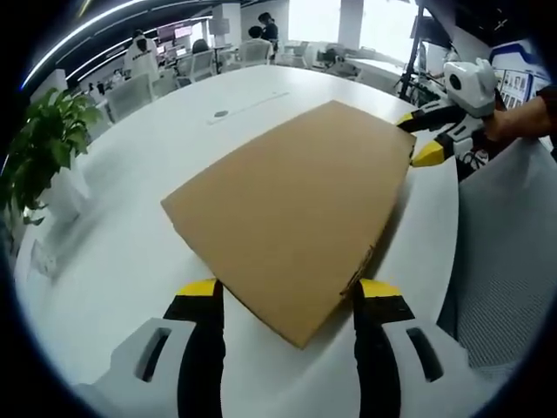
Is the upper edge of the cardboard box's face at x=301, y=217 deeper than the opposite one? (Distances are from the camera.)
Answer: Yep
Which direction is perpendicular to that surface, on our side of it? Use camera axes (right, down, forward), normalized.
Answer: x=0.01, y=-0.57, z=-0.82
